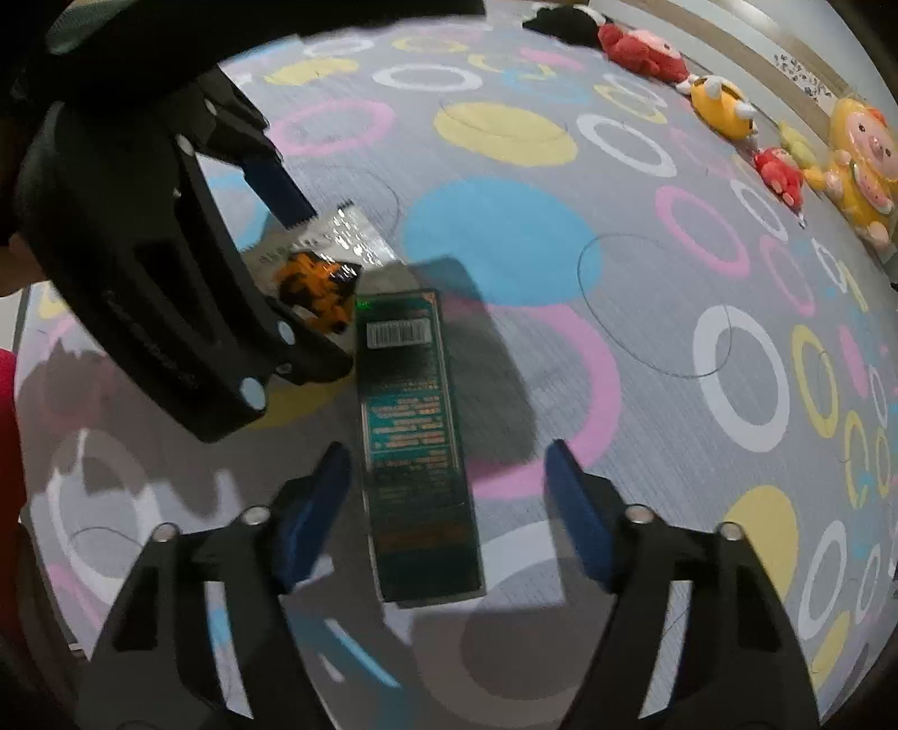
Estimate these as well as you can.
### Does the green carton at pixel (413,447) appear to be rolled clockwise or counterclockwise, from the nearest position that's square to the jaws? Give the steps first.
Ends: upper (399,286); lower (434,605)
Axis, lower to upper (right, down, forward): (-0.13, -0.93, 0.36)
Fingers: (0.00, -0.27, 0.96)
Result: Counterclockwise

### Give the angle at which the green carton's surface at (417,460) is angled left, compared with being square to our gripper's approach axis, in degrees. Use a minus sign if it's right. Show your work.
Normal (right, down, forward): (0.05, -0.37, -0.93)
Fingers: (0.00, -0.27, 0.96)
Result: -4

